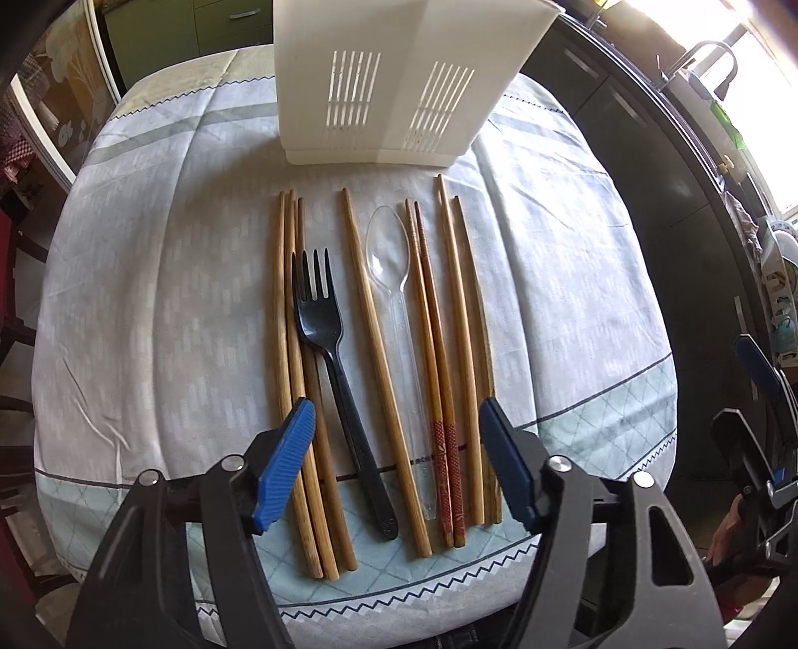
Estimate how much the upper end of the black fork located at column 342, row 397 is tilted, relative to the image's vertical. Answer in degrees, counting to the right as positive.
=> -18
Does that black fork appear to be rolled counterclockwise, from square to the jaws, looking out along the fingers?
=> Yes
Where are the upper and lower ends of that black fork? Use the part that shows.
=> column 300, row 252 and column 395, row 538
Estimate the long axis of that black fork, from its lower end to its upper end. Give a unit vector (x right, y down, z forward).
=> (-0.31, -0.94, 0.14)
